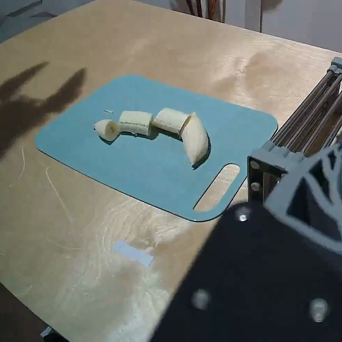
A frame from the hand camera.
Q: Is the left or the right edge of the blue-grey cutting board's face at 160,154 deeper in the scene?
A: Left.
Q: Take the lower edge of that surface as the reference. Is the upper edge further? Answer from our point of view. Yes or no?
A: Yes.
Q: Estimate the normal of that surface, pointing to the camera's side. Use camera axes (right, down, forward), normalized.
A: [-0.15, -0.68, -0.72]
